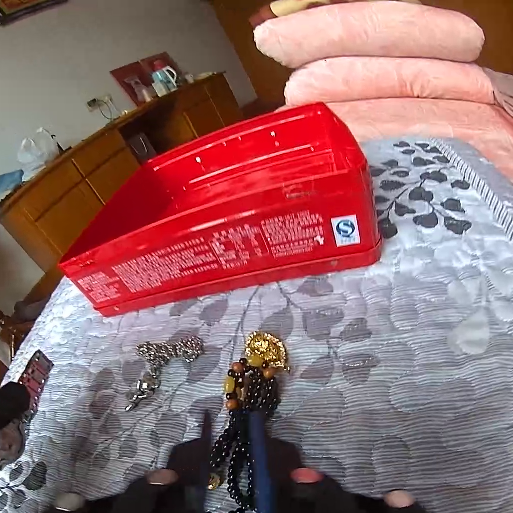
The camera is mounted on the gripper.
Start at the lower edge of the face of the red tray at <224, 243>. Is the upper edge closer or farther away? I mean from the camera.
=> Closer.
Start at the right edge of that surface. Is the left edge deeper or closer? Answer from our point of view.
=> Deeper.
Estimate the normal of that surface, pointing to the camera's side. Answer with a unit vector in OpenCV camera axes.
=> (-0.09, 0.61, -0.78)
